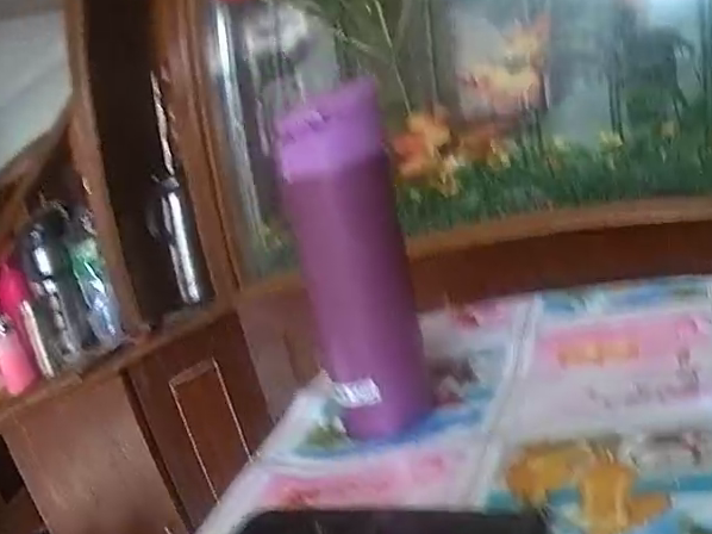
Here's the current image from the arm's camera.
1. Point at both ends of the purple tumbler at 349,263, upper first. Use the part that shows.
323,90 and 389,437
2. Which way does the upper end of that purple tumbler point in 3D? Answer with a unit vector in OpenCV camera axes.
x=-0.24, y=-0.96, z=-0.15
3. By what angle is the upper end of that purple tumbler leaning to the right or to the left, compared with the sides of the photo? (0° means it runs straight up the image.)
11° left
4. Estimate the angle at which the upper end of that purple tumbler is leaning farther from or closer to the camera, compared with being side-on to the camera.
9° closer
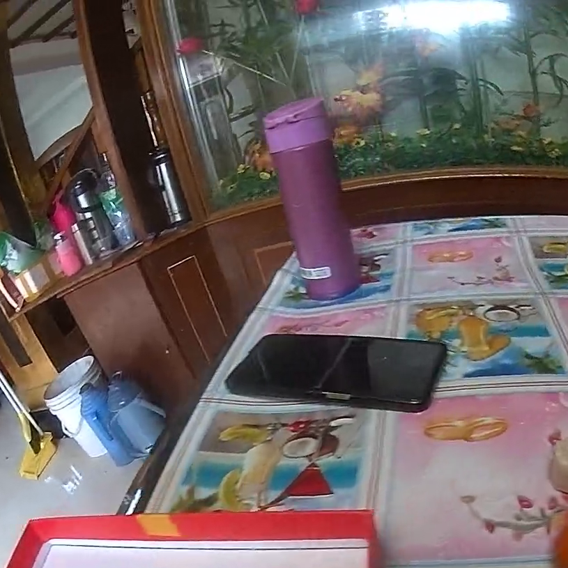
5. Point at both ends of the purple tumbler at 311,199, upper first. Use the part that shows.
291,102 and 333,298
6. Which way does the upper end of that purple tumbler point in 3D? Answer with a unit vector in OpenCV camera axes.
x=-0.27, y=-0.90, z=-0.35
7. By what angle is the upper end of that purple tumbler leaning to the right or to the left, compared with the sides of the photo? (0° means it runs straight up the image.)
12° left
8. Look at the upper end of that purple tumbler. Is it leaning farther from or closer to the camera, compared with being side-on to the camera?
closer
